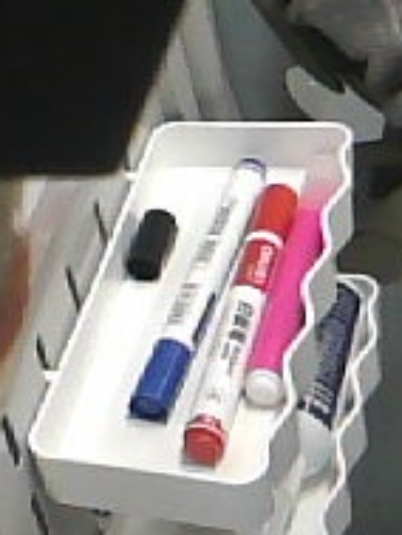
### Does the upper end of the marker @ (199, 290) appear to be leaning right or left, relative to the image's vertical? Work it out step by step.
Ends: upper (256, 158); lower (144, 420)
Result: right

